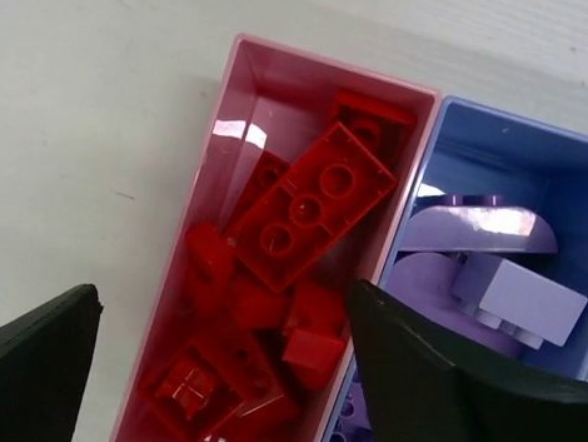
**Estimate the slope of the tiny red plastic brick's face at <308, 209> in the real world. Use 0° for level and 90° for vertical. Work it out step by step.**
Normal (right, down, forward): [-0.09, 0.19, -0.98]
Up: [-0.02, 0.03, -1.00]
Result: 10°.

